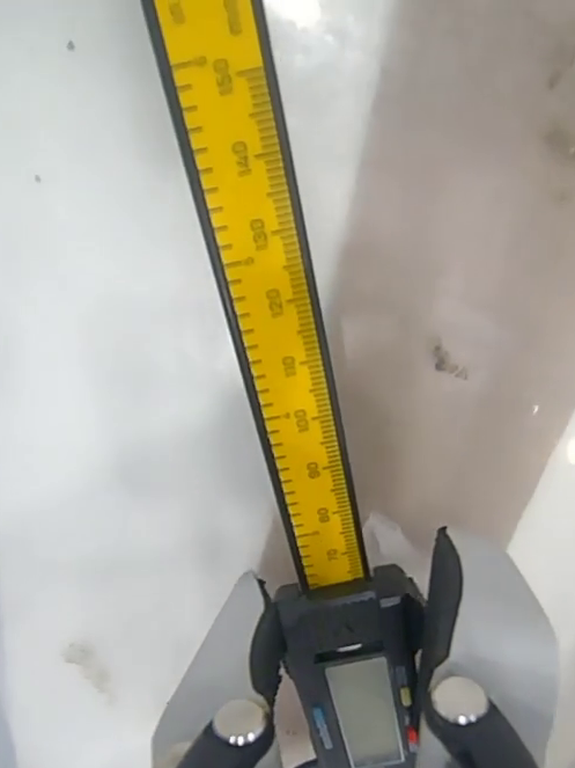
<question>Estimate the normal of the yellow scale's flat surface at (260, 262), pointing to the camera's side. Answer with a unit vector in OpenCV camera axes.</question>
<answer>x=0.04, y=0.25, z=-0.97</answer>
